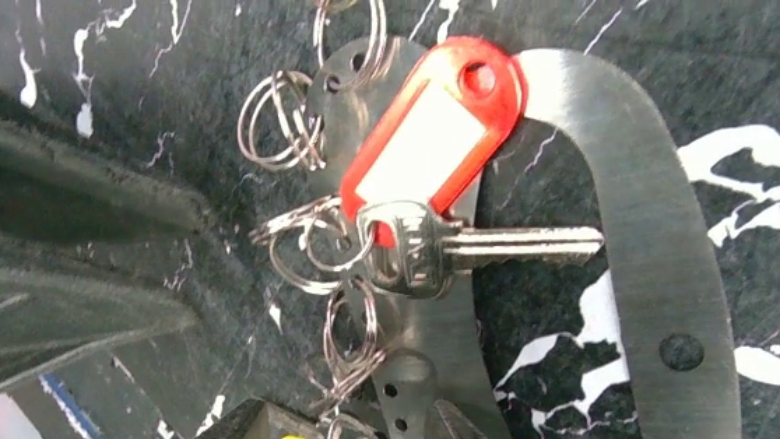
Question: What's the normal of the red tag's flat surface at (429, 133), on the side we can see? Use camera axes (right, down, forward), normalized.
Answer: x=-0.38, y=0.26, z=-0.89

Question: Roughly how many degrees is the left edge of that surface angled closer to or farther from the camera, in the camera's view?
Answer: 19° farther from the camera.

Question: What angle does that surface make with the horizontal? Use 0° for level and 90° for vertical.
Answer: 12°.

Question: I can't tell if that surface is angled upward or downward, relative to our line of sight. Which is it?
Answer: Downward.

